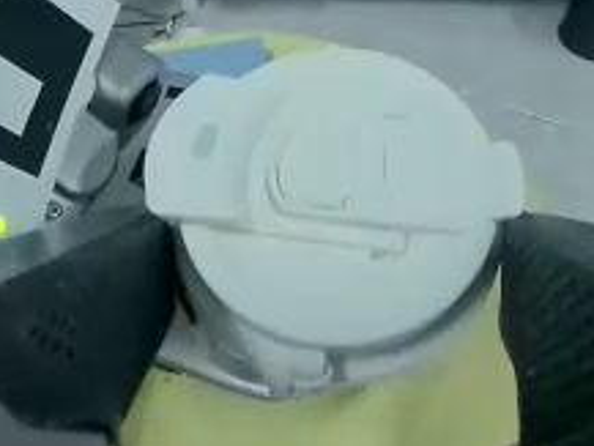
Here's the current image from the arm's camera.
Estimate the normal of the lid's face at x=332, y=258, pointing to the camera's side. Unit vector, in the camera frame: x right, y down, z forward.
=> (-0.02, -0.06, -1.00)
